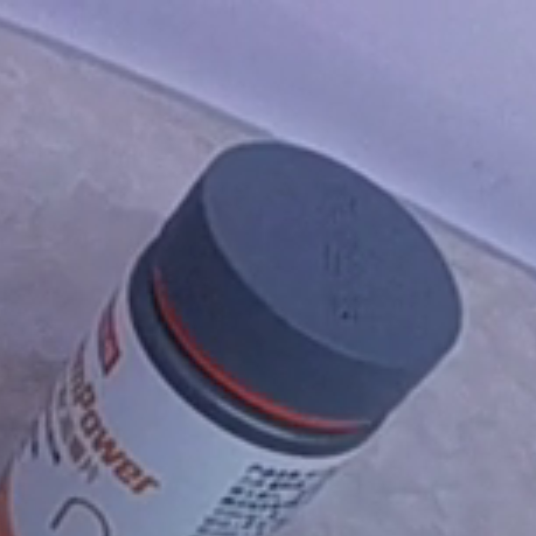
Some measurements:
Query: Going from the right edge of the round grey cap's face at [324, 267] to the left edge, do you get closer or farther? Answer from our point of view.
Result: closer
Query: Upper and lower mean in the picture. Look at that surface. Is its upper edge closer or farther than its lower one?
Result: farther
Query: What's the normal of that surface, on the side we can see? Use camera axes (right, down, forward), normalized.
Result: (0.48, -0.65, -0.59)
